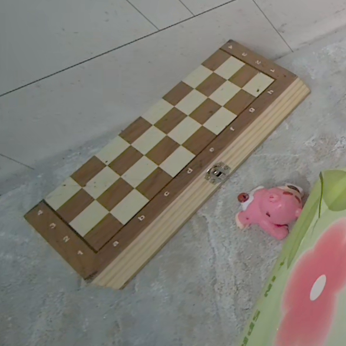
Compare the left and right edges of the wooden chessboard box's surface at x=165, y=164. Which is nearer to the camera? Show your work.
Normal (right, down, forward): (-0.63, -0.47, -0.62)
Result: The right edge
